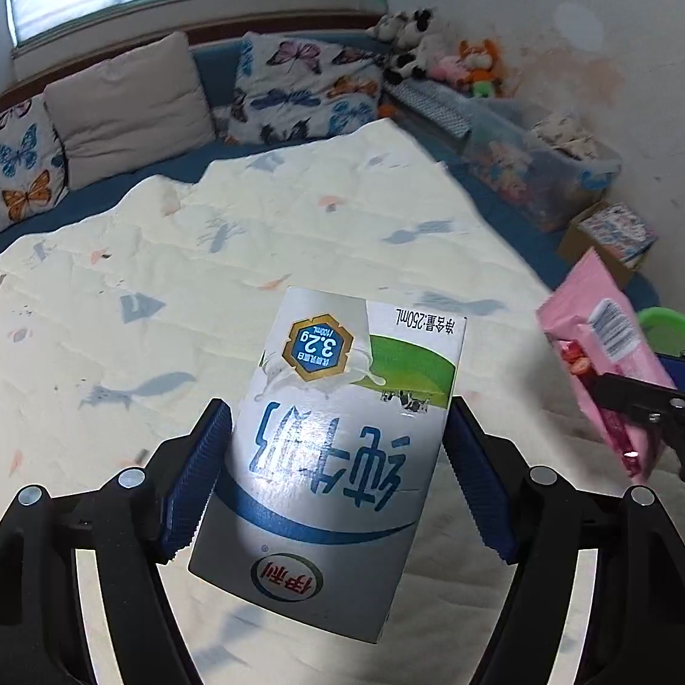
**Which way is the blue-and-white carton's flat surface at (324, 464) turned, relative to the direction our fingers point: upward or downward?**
Up

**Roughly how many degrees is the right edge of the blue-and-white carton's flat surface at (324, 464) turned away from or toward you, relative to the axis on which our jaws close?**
11° toward

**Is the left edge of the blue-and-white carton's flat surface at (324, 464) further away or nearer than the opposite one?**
Further away

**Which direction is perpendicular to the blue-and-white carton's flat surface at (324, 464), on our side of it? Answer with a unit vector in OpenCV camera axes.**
x=-0.15, y=-0.38, z=-0.91

